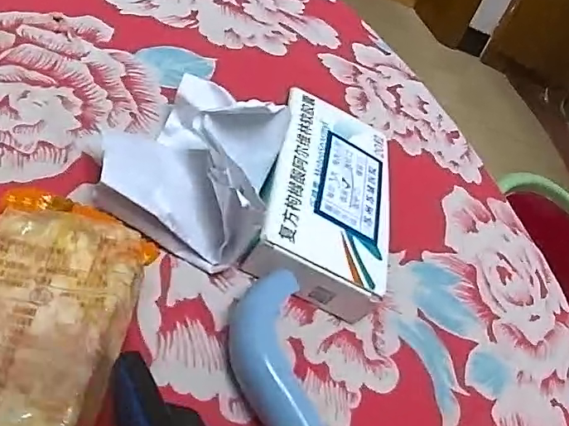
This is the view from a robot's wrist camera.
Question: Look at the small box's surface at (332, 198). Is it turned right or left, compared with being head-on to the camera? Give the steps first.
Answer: Normal (right, down, forward): [0.43, -0.58, -0.69]
Result: right

